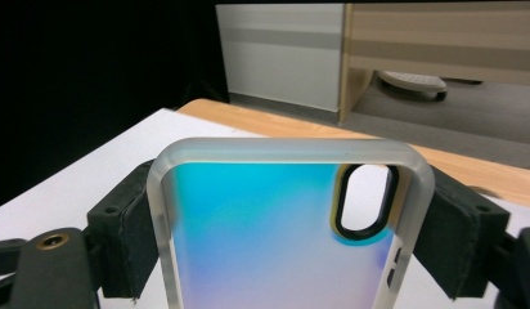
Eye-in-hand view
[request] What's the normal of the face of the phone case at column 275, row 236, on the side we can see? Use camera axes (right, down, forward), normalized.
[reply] x=0.08, y=0.40, z=-0.91
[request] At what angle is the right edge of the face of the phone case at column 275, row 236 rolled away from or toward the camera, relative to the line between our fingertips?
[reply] 3° away from the camera
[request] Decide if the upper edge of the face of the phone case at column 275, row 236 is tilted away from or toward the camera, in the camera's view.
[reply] toward the camera
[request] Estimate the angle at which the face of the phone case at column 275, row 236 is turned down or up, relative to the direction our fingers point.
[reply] 6° down
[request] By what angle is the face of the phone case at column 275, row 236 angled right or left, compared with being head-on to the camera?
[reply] 8° right
